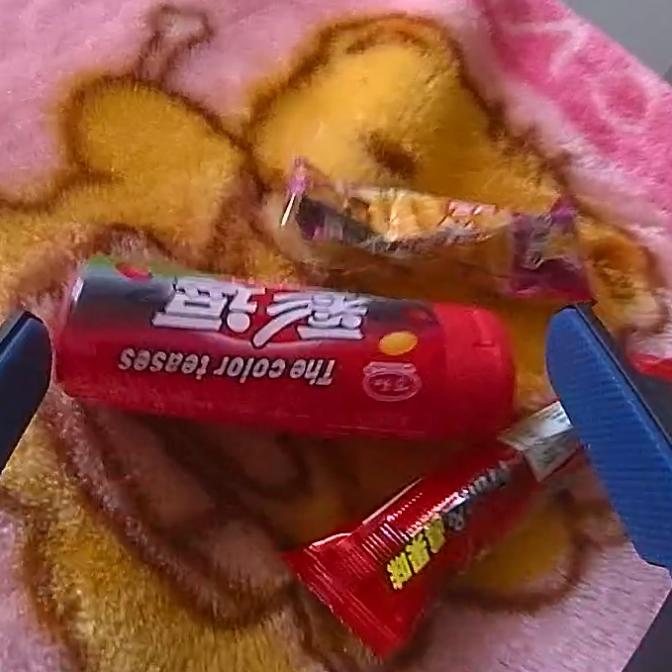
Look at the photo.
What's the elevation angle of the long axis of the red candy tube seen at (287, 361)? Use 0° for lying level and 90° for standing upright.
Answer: 0°.
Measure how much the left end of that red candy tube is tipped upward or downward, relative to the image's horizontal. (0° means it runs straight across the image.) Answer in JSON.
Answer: {"direction": "up", "degrees": 6}
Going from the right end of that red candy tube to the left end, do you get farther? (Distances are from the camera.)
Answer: No.
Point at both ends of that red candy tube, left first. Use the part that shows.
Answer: (58, 327) and (517, 374)
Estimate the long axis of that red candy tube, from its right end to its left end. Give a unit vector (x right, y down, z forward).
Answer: [-0.97, -0.10, -0.20]
